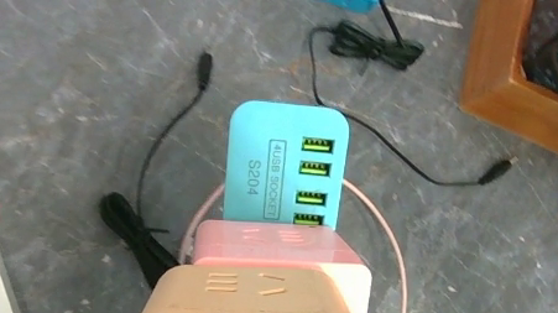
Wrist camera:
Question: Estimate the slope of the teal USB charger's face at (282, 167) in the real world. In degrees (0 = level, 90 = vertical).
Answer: 24 degrees

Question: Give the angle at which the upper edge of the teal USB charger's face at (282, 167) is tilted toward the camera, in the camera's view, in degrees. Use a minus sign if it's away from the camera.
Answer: 3

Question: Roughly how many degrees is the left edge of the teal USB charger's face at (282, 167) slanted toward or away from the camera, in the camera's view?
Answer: 4 degrees toward

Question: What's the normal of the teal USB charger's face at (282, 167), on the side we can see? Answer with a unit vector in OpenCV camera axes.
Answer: [0.07, 0.03, -1.00]

